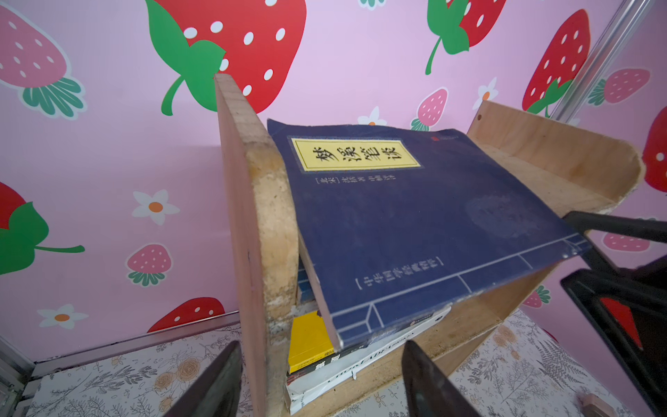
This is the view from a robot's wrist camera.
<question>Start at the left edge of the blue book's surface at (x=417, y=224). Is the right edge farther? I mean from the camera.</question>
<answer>yes</answer>
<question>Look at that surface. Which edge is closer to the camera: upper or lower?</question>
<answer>lower</answer>
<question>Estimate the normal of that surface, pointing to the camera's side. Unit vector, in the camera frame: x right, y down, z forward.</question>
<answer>x=0.21, y=-0.72, z=-0.67</answer>
